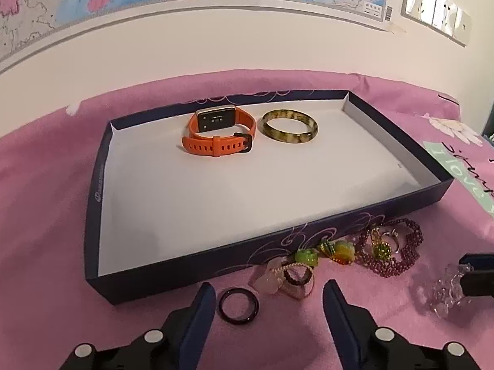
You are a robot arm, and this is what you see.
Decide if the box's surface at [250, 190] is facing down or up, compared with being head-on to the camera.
up
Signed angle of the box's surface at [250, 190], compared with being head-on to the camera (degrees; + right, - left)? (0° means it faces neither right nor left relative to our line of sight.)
4
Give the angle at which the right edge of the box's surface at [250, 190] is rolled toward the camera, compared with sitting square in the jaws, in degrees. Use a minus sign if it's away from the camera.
-5
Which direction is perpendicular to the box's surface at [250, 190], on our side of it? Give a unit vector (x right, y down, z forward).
(0.04, -0.73, -0.68)
